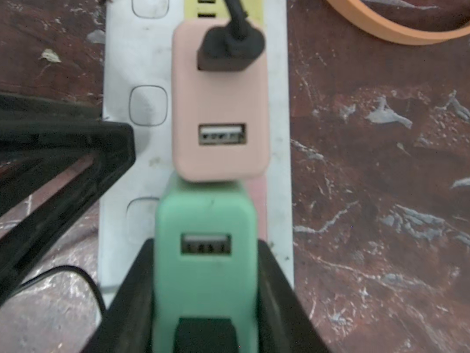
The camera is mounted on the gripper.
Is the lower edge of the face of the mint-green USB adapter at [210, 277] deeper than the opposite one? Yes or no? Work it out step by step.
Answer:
Normal (right, down, forward): x=0.13, y=0.16, z=-0.98
Result: Yes
